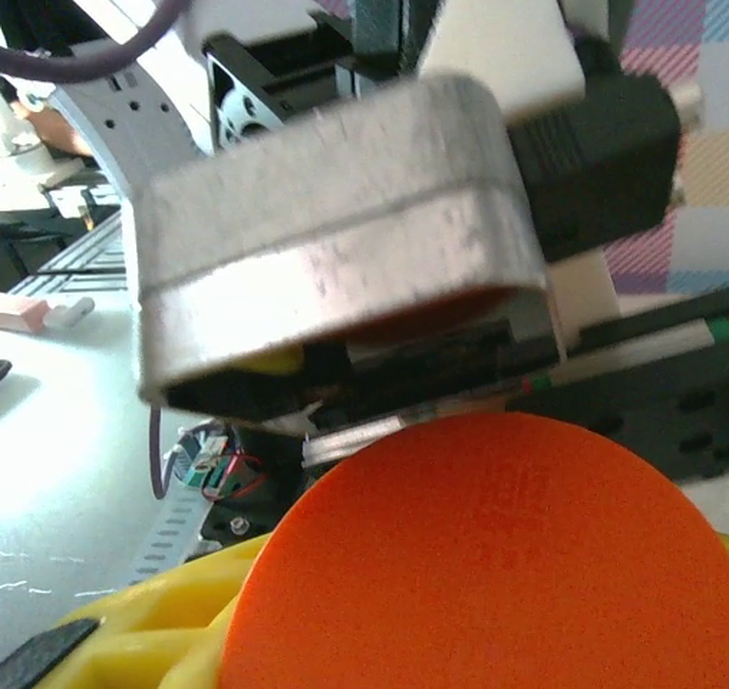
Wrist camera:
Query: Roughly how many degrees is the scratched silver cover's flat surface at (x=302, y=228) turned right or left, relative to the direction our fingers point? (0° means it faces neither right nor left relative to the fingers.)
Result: 16° left
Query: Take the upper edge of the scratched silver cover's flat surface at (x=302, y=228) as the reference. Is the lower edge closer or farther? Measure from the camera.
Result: Closer
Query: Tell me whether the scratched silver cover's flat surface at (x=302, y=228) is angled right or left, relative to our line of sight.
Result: Left
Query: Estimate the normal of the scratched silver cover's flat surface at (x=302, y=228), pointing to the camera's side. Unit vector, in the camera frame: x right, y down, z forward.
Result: [-0.37, -0.22, -0.90]
